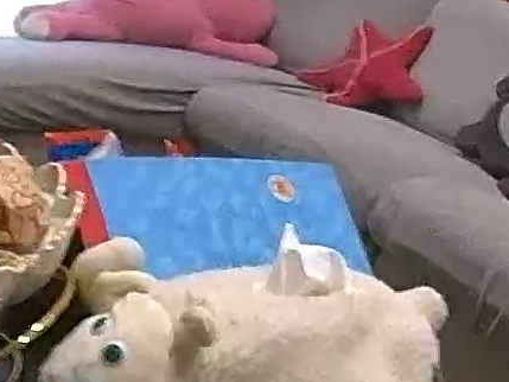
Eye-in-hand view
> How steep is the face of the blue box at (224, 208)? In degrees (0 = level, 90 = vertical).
36 degrees
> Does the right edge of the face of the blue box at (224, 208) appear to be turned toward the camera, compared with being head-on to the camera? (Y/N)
N
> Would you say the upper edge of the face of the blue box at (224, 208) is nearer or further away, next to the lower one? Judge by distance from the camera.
further away
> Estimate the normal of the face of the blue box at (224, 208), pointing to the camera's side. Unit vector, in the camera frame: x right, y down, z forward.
x=0.49, y=-0.57, z=-0.66
